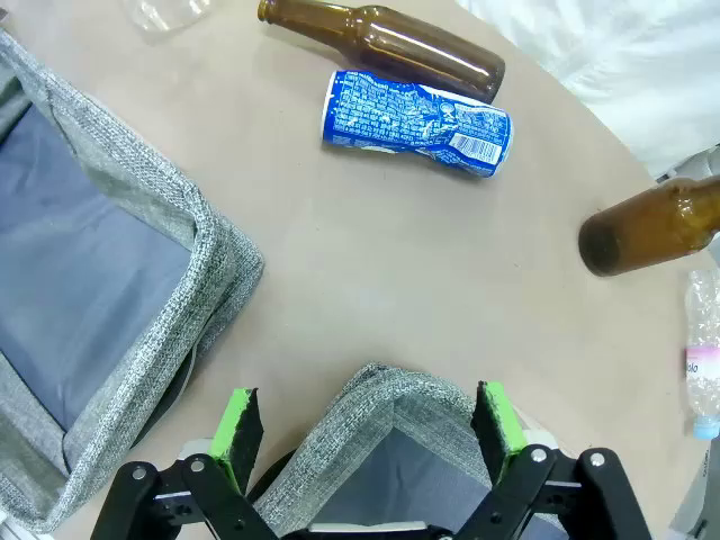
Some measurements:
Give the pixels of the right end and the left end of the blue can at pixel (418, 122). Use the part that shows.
(509, 148) and (325, 101)
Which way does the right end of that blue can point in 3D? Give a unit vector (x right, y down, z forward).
(0.98, 0.18, 0.12)
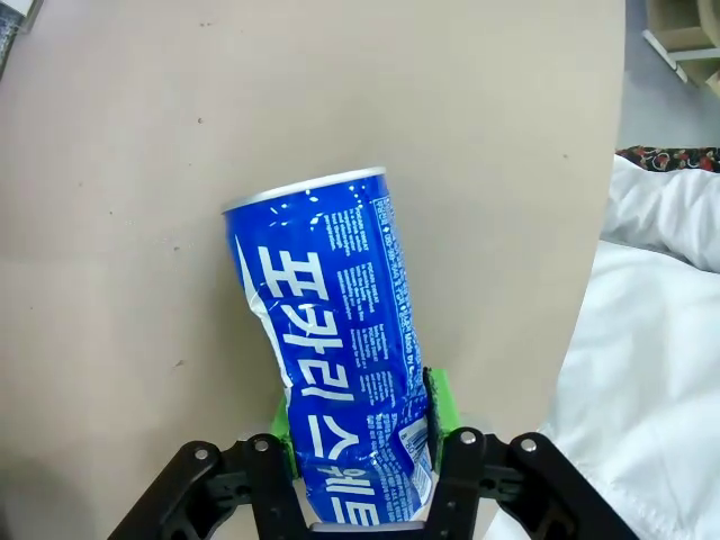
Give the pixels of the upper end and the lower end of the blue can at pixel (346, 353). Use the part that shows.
(309, 180) and (386, 525)
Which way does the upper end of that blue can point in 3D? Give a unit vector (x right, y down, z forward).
(-0.19, -0.95, -0.24)
